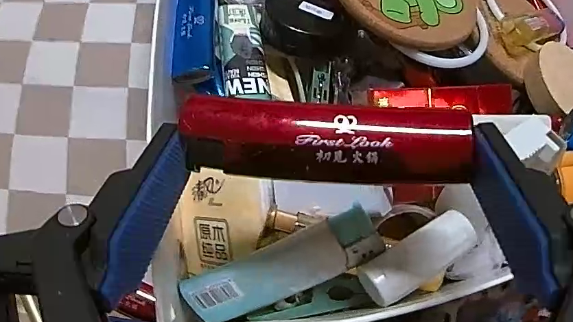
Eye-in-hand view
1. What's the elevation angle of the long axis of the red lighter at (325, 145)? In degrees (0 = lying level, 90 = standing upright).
11 degrees.
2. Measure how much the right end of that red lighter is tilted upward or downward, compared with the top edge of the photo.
5 degrees down.
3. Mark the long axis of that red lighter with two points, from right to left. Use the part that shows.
(475, 152) and (176, 126)
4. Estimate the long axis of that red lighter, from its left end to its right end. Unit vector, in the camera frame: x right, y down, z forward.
(0.99, 0.10, -0.09)
